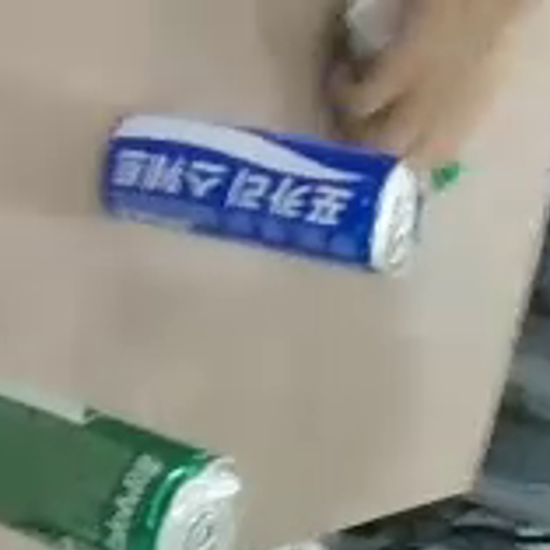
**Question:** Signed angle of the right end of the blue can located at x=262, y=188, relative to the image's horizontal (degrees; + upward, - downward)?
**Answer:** -12

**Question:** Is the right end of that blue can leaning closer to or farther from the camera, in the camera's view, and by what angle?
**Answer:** 28 degrees closer to the camera

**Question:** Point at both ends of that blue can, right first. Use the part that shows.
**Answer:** x=418, y=223 and x=104, y=159

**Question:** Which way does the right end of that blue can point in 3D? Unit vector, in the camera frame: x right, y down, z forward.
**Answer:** (0.87, 0.22, -0.44)

